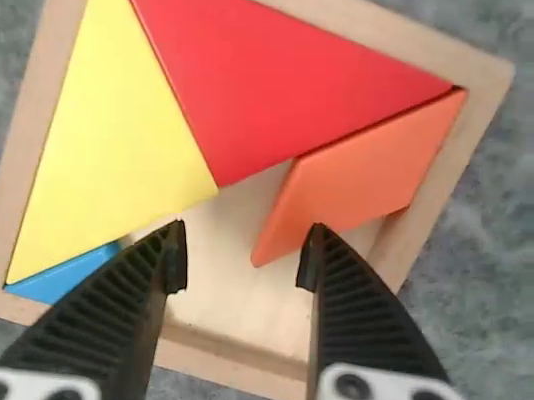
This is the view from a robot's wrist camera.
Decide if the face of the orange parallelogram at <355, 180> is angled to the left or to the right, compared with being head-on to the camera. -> Right
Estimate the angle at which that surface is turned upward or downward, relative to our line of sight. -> 21 degrees down
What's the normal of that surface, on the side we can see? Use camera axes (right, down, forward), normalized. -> [0.11, 0.39, -0.91]
